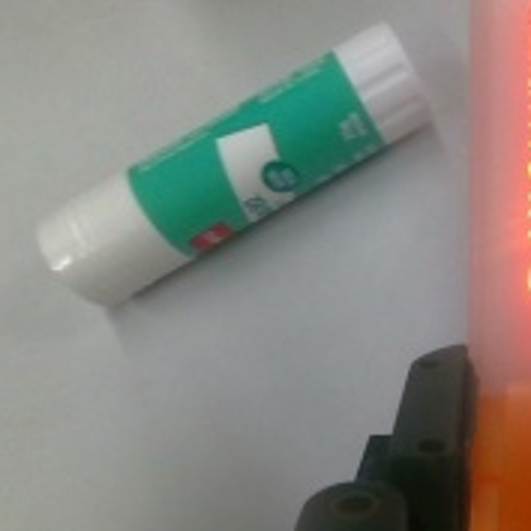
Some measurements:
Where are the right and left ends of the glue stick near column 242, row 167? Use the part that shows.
column 412, row 69 and column 57, row 275
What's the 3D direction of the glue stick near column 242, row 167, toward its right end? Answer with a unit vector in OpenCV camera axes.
[0.83, -0.51, -0.24]
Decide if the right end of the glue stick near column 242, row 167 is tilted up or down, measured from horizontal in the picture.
up
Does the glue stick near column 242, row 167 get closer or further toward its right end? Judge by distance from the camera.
closer
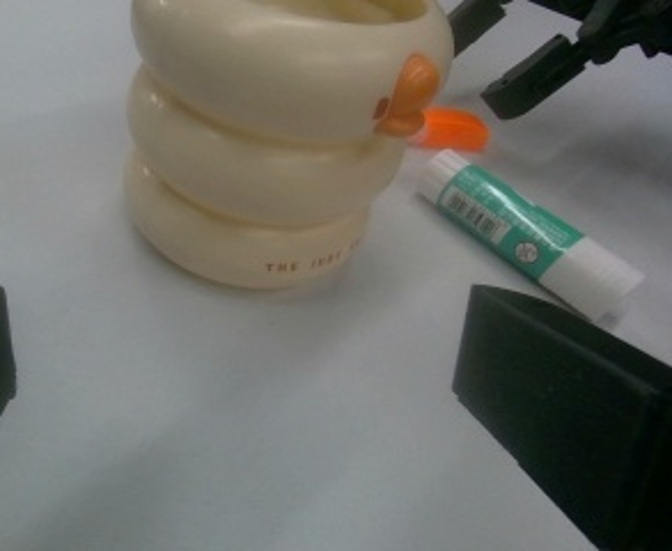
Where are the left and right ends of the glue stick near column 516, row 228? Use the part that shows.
column 426, row 167 and column 623, row 300
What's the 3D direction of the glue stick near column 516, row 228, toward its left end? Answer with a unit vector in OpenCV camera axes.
[-0.68, -0.65, 0.33]
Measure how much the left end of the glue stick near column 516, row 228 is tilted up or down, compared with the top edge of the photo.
up by 34°
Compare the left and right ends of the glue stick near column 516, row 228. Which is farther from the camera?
left
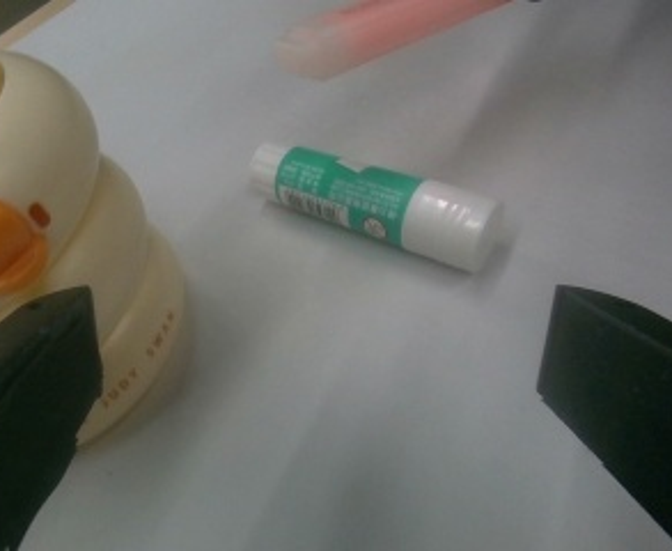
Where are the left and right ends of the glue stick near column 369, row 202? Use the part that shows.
column 249, row 165 and column 498, row 242
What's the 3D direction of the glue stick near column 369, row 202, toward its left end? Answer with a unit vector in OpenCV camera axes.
[-0.84, -0.35, 0.42]
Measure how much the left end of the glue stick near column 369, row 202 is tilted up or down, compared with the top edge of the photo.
up by 17°
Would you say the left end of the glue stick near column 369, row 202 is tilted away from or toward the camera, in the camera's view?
away
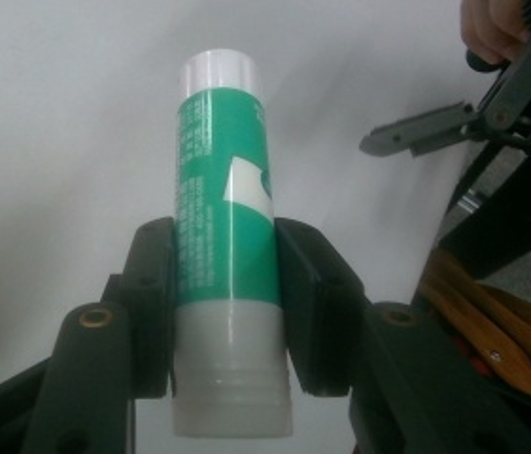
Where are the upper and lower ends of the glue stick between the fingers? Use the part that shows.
column 222, row 49 and column 232, row 436
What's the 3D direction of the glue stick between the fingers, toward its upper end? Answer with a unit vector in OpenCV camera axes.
[-0.06, -0.90, 0.43]
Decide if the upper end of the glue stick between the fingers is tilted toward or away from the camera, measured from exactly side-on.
away
